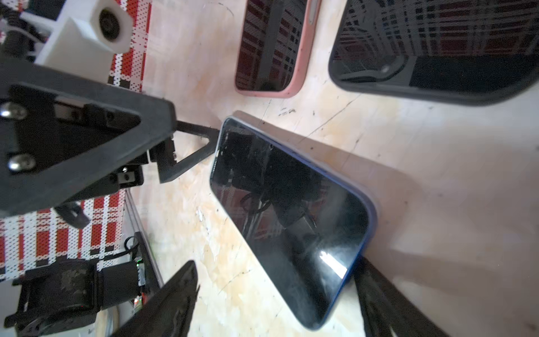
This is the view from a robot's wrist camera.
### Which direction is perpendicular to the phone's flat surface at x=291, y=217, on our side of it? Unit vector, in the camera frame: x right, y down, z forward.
[-0.72, -0.02, -0.70]

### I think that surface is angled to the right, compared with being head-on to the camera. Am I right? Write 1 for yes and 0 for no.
0

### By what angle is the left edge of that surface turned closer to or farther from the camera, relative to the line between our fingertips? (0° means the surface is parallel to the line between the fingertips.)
farther by 45 deg

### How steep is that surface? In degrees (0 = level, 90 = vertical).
1 deg

